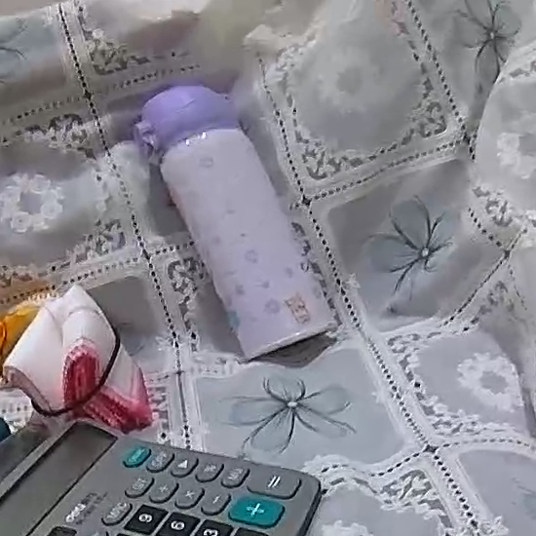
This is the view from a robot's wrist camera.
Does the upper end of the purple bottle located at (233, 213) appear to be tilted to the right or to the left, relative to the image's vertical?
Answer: Left
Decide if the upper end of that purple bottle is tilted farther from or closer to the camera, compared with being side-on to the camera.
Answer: Farther
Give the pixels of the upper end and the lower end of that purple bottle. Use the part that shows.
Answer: (168, 87) and (292, 343)
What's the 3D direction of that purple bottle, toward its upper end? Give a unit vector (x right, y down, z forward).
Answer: x=-0.38, y=-0.91, z=0.15
